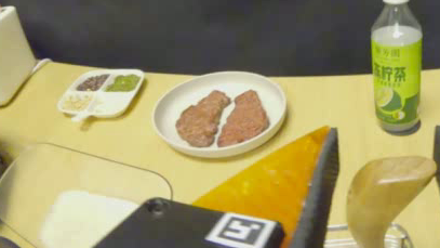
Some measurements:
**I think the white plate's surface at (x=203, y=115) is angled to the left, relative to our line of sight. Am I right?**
yes

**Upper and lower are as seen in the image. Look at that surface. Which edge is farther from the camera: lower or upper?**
upper

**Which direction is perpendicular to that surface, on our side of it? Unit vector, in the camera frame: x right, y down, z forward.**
(-0.27, -0.74, -0.62)

